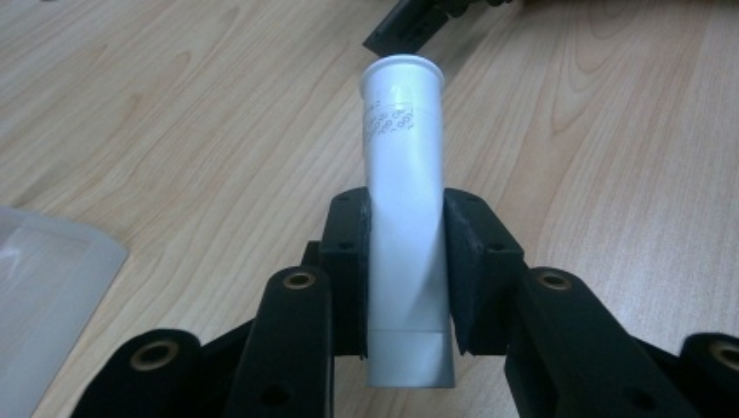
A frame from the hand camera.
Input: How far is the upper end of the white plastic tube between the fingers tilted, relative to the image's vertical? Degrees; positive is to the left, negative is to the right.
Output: 0
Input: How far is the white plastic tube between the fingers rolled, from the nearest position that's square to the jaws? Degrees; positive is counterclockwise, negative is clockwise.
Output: -2
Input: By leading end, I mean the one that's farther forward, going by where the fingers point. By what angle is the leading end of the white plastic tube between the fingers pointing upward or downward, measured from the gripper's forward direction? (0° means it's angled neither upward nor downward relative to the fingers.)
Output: Up by 56 degrees
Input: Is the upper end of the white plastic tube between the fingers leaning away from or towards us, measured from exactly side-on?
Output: Away
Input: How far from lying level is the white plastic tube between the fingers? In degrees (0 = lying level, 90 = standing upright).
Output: 14 degrees
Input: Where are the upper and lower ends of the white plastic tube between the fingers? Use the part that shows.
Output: x=407, y=55 and x=405, y=386
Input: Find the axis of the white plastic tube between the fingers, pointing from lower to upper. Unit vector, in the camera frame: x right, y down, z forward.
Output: (0.03, -0.96, 0.27)
